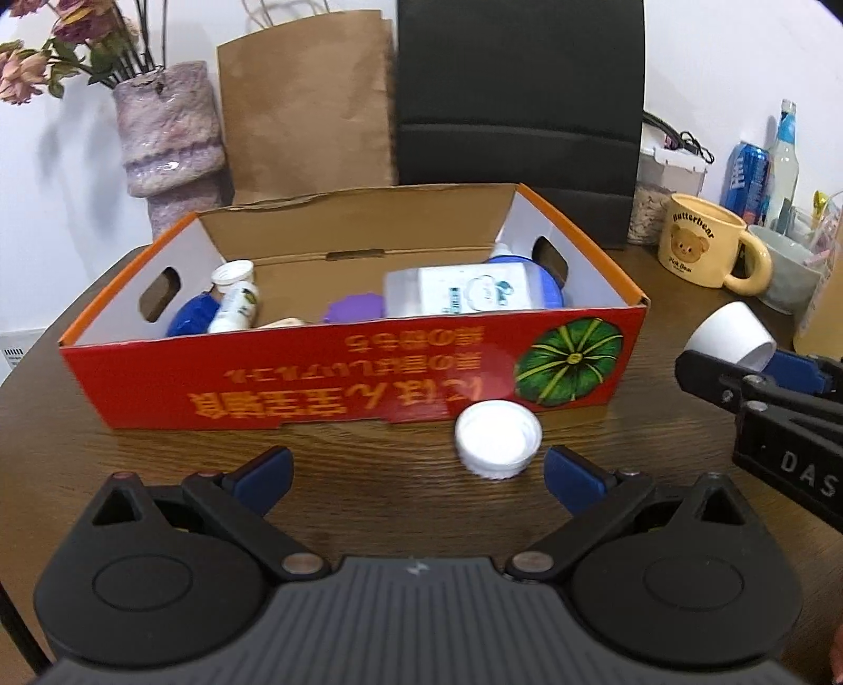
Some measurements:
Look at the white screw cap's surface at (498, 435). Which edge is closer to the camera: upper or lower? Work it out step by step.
Normal (right, down, forward): x=-0.03, y=-0.74, z=-0.67
Result: lower
